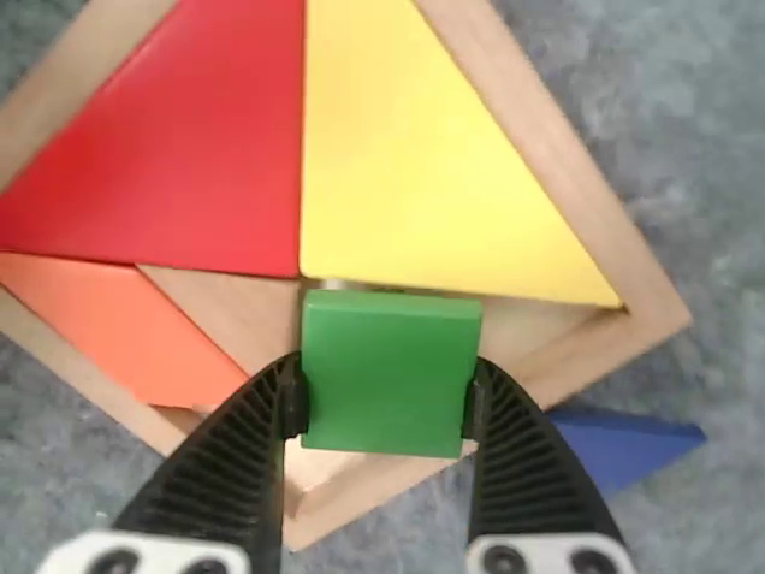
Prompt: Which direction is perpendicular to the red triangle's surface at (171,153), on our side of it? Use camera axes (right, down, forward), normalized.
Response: [-0.03, 0.44, -0.90]

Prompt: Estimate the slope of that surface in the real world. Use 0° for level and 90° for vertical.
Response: 2°

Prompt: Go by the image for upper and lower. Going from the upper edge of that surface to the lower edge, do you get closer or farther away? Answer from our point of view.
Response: farther away

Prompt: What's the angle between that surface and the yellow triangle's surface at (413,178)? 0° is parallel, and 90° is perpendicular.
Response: 2°

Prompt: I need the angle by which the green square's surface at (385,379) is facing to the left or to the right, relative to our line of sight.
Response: 2° to the left

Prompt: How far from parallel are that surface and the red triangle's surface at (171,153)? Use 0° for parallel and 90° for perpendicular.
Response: 4°

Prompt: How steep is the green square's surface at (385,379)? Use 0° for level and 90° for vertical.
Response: 5°

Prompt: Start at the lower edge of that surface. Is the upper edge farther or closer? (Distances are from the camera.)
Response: closer

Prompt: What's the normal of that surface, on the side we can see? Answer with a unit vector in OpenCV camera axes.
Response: [-0.03, 0.38, -0.92]

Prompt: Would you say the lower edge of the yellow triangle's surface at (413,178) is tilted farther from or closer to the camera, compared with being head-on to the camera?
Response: farther from the camera

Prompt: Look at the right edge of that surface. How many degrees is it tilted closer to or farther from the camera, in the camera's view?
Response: 3° farther from the camera

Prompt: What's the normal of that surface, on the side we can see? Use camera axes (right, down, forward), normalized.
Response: [0.00, 0.44, -0.90]

